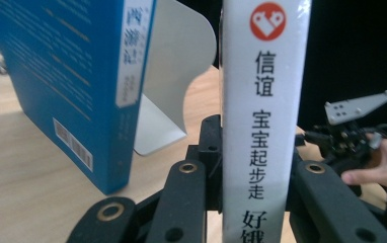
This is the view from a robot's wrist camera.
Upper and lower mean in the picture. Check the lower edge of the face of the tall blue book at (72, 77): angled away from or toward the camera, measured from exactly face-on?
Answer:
Away from the camera
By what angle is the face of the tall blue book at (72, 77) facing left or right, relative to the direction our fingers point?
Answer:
Left by 32 deg
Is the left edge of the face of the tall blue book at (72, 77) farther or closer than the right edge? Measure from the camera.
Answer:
Farther
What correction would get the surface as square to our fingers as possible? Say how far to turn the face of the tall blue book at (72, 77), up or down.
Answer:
Turn it up by 8 deg
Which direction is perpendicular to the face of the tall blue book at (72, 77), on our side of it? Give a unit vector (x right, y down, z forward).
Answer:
(-0.60, 0.38, -0.71)
